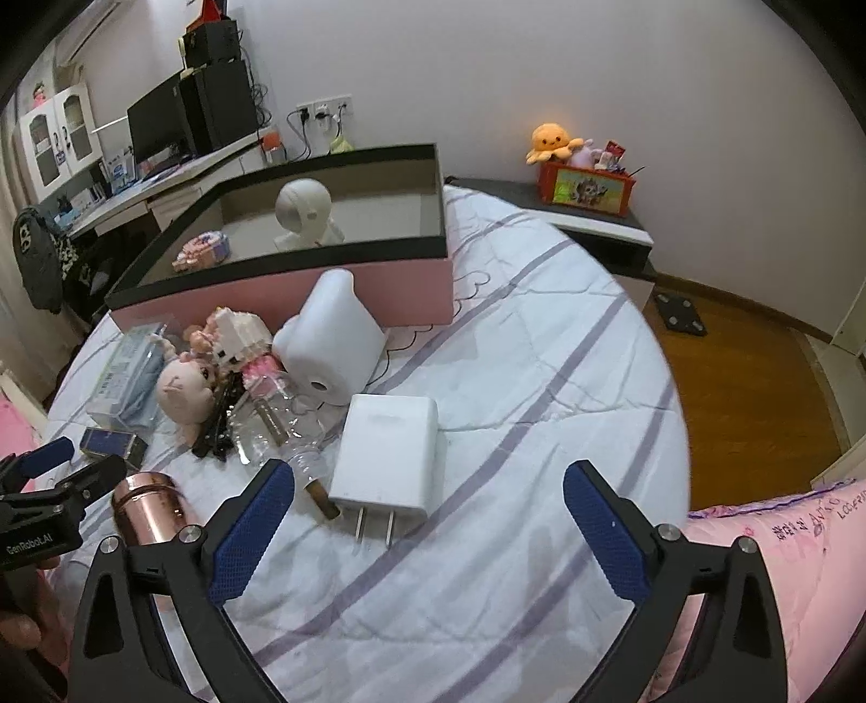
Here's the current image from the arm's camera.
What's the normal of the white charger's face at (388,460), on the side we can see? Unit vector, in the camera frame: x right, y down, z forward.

[-0.04, -0.65, -0.76]

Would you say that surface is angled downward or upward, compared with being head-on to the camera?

up

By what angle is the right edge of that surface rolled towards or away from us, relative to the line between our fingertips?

4° towards

